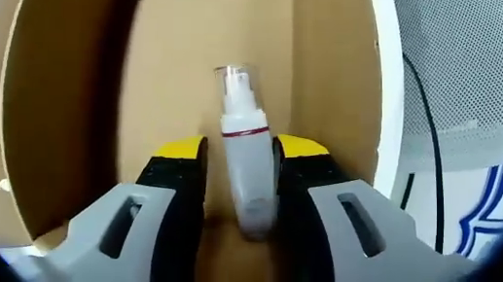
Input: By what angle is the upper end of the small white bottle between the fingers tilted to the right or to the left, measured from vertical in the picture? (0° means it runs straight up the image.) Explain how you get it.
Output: Ends: upper 235,64; lower 262,239
Result: Left by 9°
